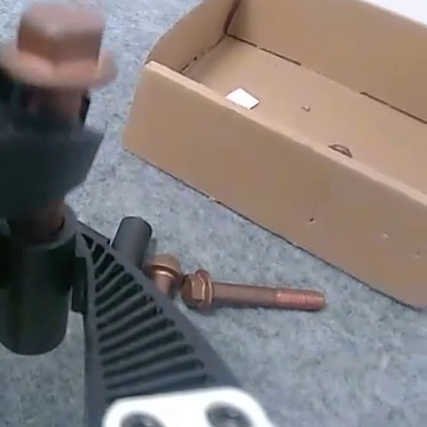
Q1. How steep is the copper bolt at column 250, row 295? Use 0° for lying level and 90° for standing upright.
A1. 6°.

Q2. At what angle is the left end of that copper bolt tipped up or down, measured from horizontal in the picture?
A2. Up by 5°.

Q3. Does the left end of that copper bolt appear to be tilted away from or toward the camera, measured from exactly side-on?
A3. Toward the camera.

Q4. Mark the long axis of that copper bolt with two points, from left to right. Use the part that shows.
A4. column 181, row 289 and column 325, row 302

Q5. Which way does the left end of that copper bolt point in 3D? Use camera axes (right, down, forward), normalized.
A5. [-0.87, -0.09, -0.48]

